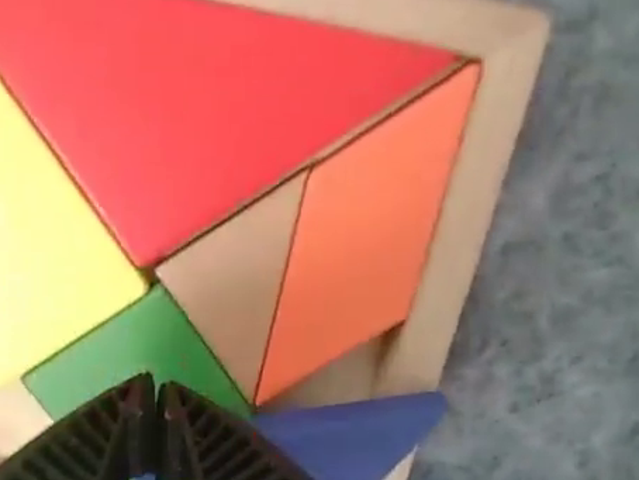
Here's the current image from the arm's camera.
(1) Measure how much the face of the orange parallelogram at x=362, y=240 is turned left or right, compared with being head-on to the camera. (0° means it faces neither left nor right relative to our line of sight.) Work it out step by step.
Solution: Normal (right, down, forward): x=0.17, y=0.18, z=-0.97
Result: Right by 14°.
